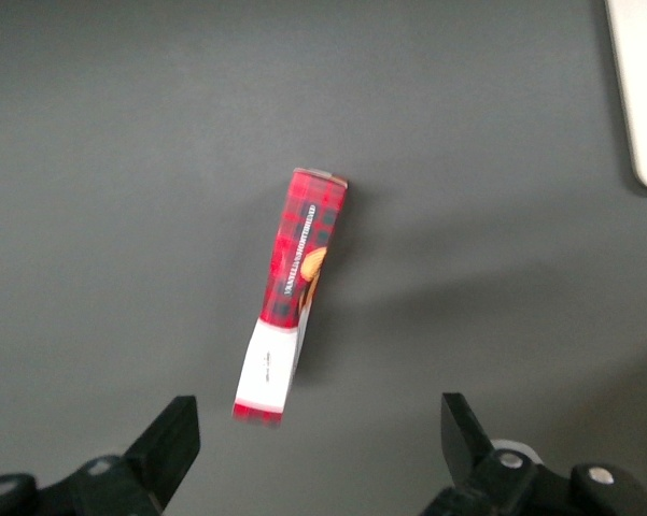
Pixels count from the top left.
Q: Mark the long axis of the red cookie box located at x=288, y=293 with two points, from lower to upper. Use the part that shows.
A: x=254, y=422 and x=321, y=171
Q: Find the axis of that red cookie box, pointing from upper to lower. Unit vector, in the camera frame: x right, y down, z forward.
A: x=-0.26, y=0.92, z=0.29
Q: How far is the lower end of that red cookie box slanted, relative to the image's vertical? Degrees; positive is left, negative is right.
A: 15
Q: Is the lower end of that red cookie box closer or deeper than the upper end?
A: deeper
